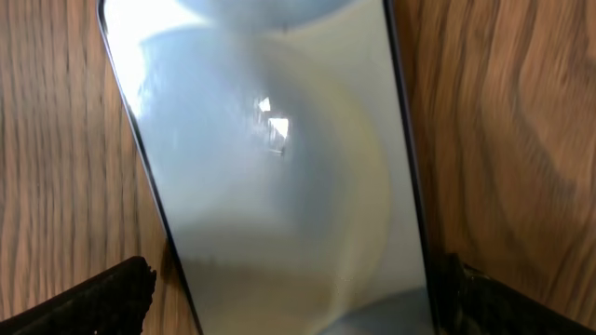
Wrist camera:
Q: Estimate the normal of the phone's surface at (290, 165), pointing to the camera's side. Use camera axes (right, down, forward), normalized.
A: [-0.08, 0.15, -0.98]
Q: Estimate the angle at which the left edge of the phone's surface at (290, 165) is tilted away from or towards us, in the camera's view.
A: Away from us by 6°.
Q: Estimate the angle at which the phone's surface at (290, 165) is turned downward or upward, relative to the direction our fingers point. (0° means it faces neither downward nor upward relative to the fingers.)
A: Upward by 17°.
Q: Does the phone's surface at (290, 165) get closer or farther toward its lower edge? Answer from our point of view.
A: Farther.
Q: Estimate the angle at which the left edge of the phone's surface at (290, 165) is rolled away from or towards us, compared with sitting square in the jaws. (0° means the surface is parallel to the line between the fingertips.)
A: Away from us by 5°.
